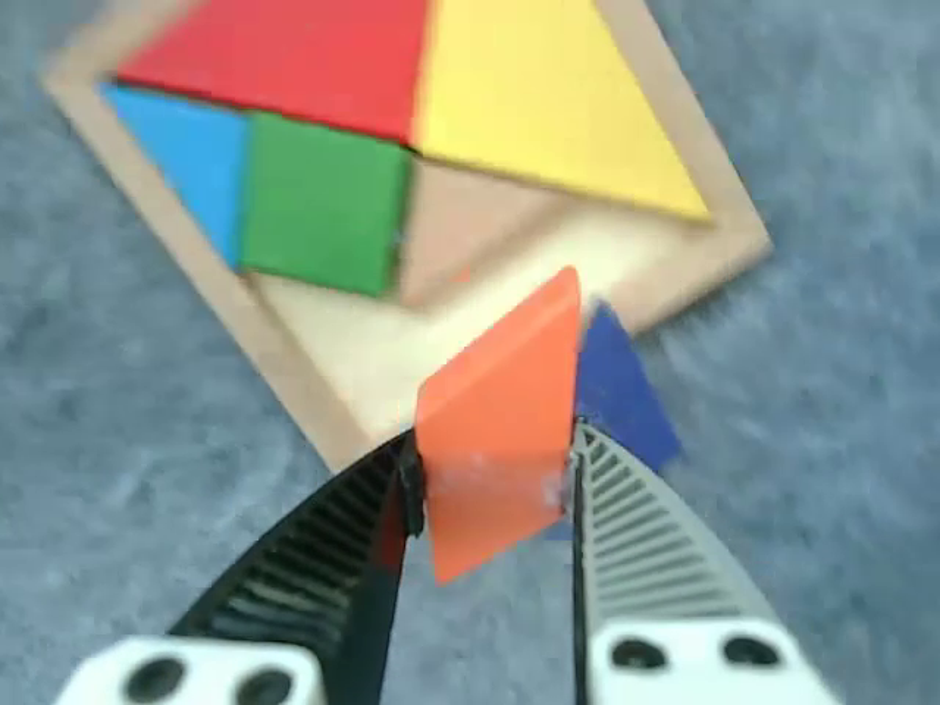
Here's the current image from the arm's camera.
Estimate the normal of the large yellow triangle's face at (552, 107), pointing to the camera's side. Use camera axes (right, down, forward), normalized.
(-0.04, 0.24, -0.97)
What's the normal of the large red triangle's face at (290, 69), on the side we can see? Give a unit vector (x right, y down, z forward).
(-0.06, 0.25, -0.97)
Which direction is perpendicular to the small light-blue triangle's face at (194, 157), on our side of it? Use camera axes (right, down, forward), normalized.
(-0.06, 0.26, -0.96)
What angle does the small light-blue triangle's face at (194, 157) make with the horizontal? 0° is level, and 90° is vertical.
2 degrees
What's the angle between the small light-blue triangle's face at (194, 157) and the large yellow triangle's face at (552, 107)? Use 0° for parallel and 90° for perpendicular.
2 degrees
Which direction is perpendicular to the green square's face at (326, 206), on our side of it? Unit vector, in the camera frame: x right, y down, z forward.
(-0.06, 0.25, -0.97)
